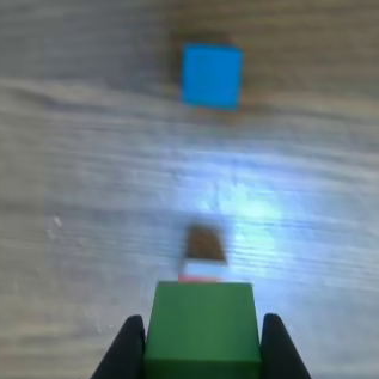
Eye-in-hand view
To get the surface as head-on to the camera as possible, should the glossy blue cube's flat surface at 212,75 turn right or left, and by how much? turn it 8 degrees right
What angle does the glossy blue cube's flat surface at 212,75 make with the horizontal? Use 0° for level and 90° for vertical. 3 degrees
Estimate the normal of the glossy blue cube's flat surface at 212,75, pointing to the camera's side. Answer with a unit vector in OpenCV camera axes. [-0.19, 0.25, -0.95]
